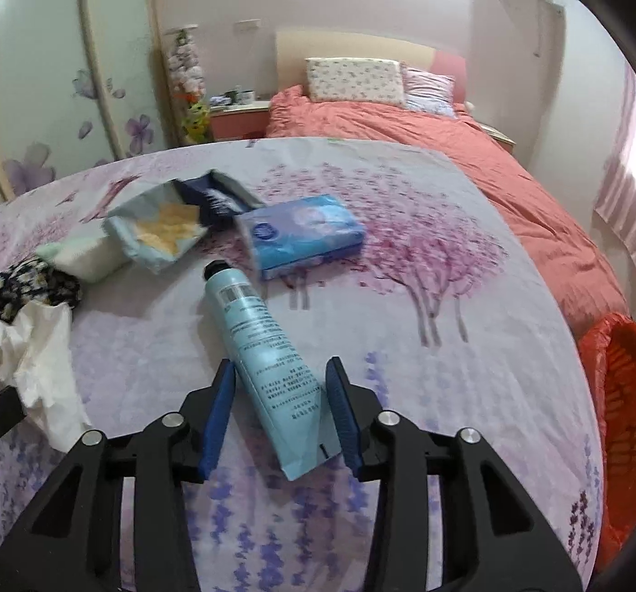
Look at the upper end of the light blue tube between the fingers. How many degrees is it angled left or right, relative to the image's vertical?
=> 28 degrees left
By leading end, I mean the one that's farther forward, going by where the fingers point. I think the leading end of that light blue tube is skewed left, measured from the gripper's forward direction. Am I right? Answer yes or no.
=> Yes
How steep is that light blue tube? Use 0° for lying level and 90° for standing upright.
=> 5 degrees
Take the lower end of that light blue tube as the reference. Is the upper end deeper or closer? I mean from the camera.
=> Deeper
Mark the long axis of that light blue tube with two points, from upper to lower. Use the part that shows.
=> (215, 261) and (323, 465)
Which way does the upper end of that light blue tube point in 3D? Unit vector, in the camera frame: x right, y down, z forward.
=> (-0.52, -0.73, 0.45)
